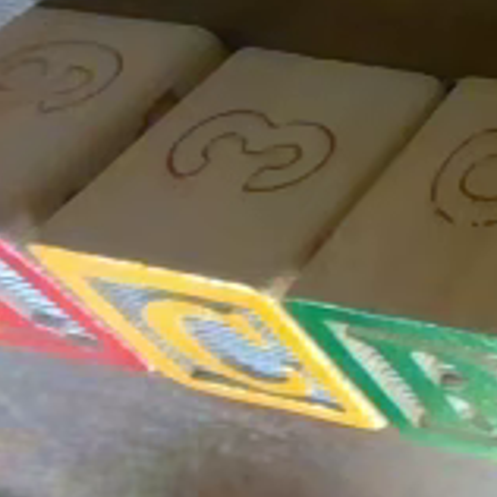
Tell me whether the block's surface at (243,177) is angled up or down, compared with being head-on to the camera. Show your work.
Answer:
Normal (right, down, forward): (-0.47, -0.62, -0.63)
Result: up
